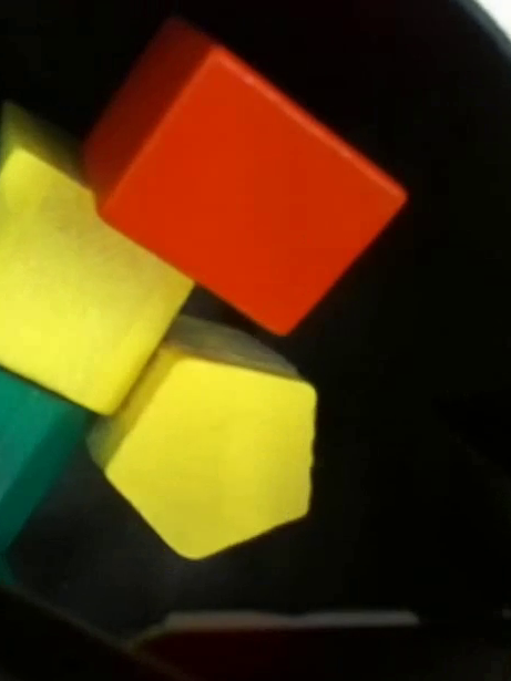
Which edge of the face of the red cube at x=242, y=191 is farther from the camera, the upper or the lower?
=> the lower edge
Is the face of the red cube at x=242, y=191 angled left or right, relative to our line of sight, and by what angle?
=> 13 deg right
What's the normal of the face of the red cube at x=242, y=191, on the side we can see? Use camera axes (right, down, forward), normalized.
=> [0.22, 0.43, -0.87]
